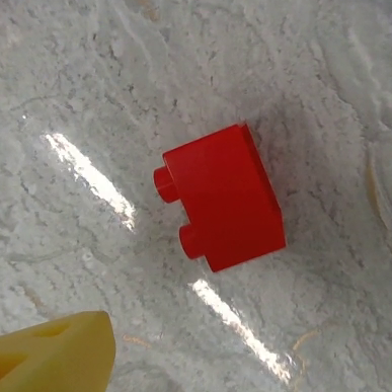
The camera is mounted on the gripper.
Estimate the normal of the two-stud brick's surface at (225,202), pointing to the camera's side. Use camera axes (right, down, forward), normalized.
[-0.19, 0.24, -0.95]
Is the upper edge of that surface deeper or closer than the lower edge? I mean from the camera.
Closer.
